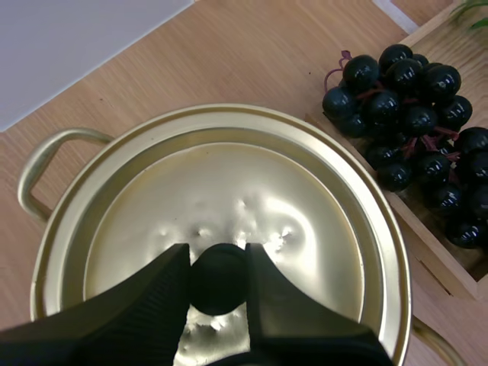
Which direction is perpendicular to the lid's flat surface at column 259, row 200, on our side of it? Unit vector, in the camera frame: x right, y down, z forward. (-0.02, -0.26, -0.97)
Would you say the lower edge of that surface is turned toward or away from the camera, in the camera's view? Toward the camera
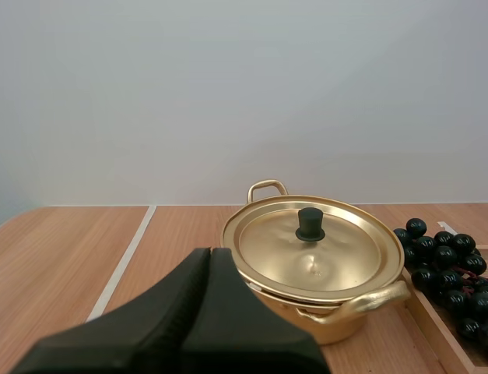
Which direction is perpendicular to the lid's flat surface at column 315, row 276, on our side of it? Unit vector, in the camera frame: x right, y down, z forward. (0.00, -0.90, -0.43)
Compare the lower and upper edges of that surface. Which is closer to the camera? The lower edge
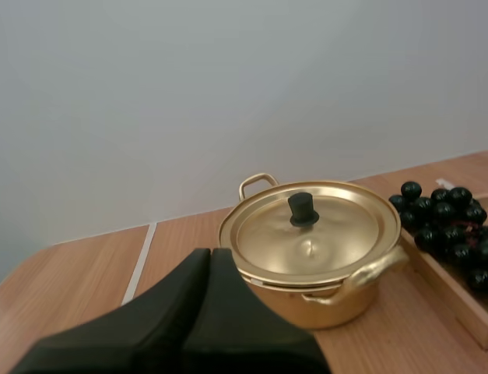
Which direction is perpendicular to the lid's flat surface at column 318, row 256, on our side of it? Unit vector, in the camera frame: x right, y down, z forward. (-0.20, -0.89, -0.42)
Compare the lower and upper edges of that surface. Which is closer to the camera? The lower edge
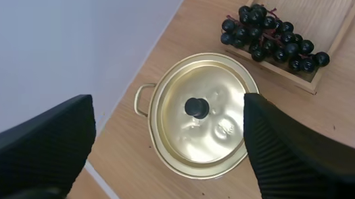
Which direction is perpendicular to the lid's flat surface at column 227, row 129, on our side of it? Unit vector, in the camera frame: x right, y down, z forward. (-0.44, -0.16, -0.88)
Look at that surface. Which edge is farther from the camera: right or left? The left edge
